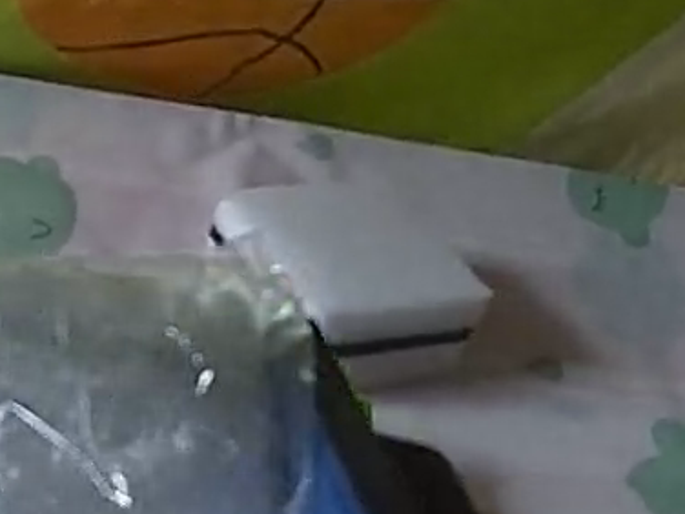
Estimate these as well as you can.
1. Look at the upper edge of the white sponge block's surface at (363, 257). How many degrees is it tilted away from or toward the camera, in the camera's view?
56 degrees away from the camera
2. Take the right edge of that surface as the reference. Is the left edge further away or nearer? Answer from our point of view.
Nearer
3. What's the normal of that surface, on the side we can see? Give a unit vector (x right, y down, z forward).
[0.27, -0.80, -0.54]
